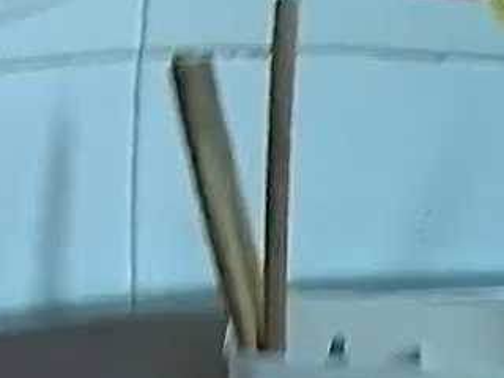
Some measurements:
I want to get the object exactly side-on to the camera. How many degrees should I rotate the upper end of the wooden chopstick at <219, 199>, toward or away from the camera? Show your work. Ends: upper <190, 49>; lower <254, 349>
Axis, lower to upper (right, down, forward): (-0.20, -0.88, -0.42)
Result: turn it away from the camera by 26 degrees
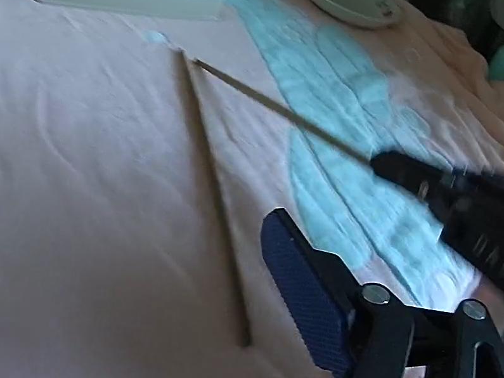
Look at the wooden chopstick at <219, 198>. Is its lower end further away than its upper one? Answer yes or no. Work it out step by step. Ends: lower <247, 347>; upper <182, 49>
Axis, upper to lower (right, down, forward): (0.24, 0.80, -0.55)
Result: no
